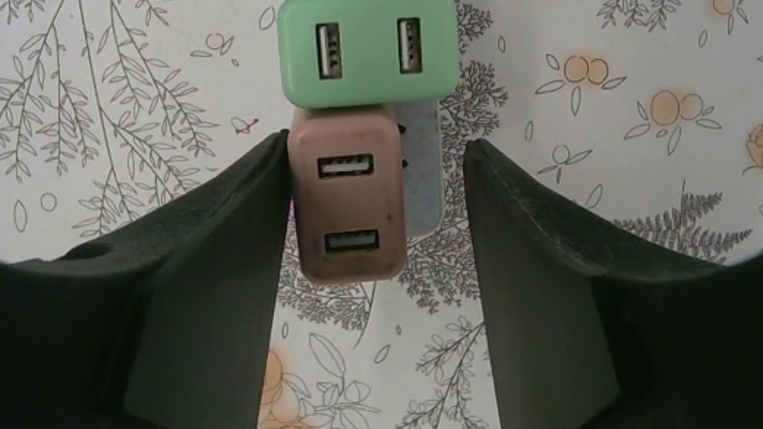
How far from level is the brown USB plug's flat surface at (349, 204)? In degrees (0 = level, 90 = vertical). 3 deg
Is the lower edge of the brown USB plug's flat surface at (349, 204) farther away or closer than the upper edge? farther away
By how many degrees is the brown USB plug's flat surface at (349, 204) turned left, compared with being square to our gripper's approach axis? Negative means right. -6
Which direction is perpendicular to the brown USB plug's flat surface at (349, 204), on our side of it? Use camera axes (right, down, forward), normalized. (0.07, 0.39, -0.92)
